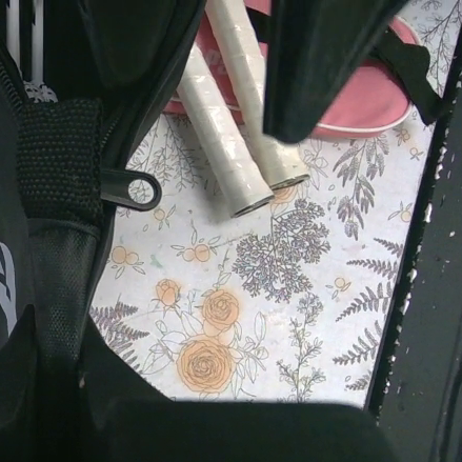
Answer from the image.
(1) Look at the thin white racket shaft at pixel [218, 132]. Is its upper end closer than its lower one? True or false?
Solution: False.
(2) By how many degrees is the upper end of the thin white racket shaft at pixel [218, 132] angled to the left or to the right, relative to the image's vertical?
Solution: 24 deg to the left.
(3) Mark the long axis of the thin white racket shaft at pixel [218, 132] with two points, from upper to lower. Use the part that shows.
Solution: [182, 52] and [252, 209]
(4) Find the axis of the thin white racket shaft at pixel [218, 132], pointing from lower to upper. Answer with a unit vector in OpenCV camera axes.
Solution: (-0.37, -0.91, 0.16)
